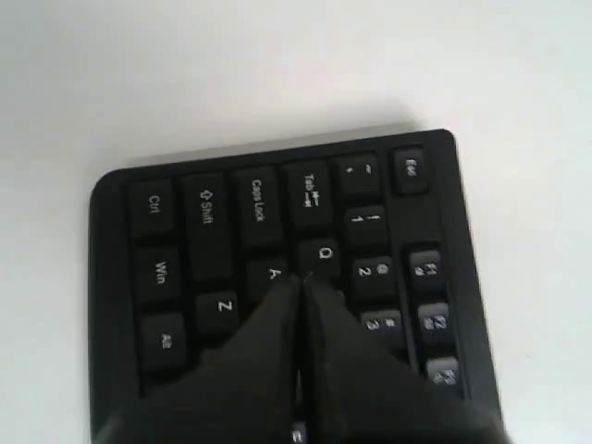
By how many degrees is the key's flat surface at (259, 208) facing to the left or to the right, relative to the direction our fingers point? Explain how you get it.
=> Normal (right, down, forward): (0.02, -0.12, -0.99)
Fingers: (-0.01, -0.39, 0.92)
Result: 0 degrees
